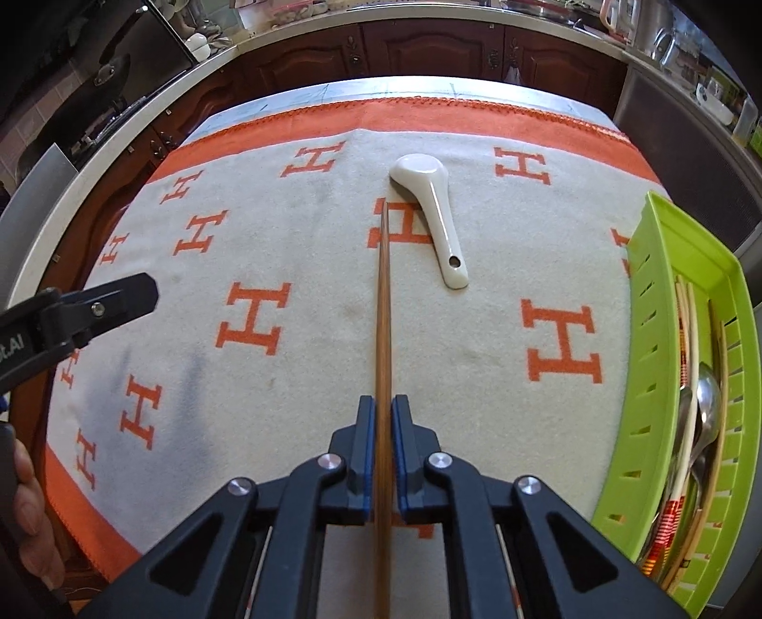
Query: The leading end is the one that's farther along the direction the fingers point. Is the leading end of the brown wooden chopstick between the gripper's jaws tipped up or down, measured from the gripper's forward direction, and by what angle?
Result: up by 52 degrees
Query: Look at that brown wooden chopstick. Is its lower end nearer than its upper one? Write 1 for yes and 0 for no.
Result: 1
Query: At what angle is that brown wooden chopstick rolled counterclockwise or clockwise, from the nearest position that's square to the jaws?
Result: 0 degrees
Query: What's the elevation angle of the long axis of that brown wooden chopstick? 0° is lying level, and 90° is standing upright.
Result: 0 degrees
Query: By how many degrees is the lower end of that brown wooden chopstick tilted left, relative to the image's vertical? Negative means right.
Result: 0
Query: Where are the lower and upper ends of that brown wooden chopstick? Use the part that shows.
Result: (382, 618) and (384, 199)
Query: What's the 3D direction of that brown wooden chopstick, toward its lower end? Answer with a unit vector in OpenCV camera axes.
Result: x=-0.01, y=0.89, z=-0.45
